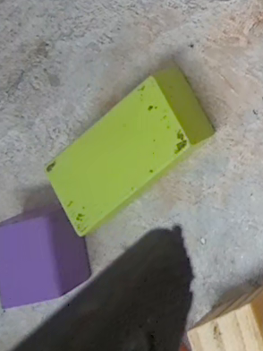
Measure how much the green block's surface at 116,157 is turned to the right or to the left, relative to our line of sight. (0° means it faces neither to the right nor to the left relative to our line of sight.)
to the left by 42 degrees
